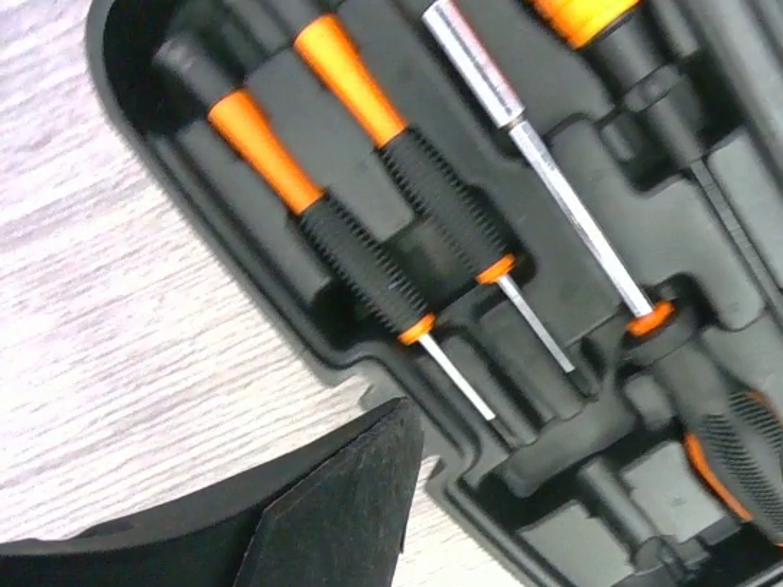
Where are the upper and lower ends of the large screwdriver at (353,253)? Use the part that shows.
(170,37) and (497,422)
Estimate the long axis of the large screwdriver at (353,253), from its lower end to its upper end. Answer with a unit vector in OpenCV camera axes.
(-0.63, -0.78, -0.04)
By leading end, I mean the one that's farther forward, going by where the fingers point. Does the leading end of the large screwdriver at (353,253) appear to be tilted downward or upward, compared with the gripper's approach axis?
Up.
